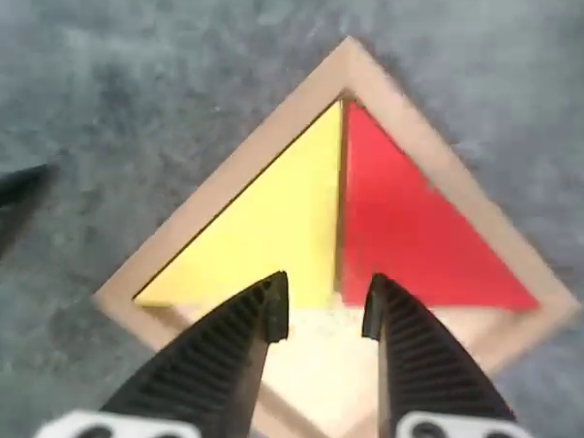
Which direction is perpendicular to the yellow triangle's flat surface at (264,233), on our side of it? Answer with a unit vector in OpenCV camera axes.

[-0.10, 0.32, -0.94]

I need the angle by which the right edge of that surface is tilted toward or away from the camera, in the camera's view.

Toward by 9 degrees

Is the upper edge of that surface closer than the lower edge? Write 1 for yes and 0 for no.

1

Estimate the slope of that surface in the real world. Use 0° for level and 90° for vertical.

2 degrees

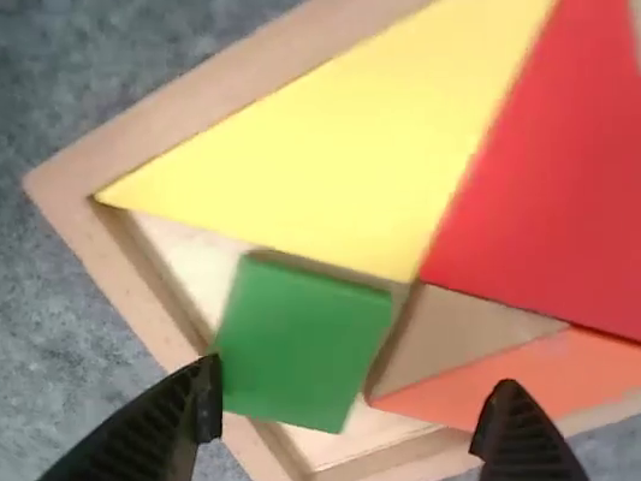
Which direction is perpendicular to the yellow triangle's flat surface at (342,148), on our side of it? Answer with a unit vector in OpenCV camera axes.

[0.01, 0.37, -0.93]

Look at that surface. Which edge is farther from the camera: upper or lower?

Lower

